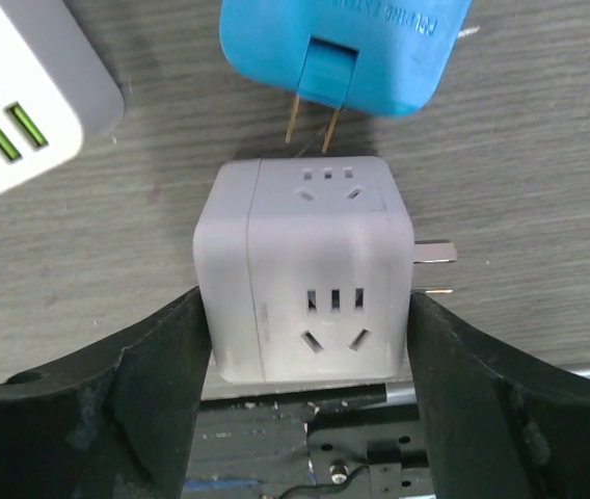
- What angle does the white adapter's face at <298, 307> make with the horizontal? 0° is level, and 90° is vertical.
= 2 degrees
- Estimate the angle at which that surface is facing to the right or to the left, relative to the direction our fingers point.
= Right by 1 degree
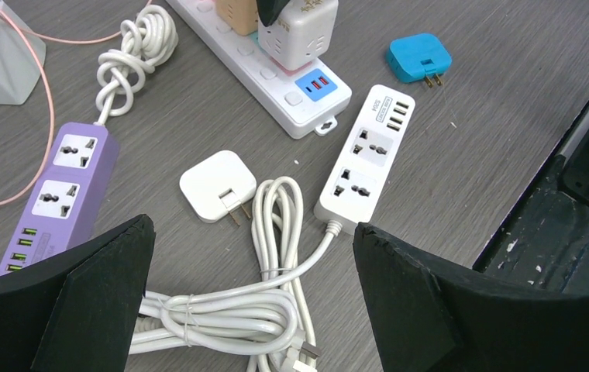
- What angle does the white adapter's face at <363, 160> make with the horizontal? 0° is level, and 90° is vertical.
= 1 degree
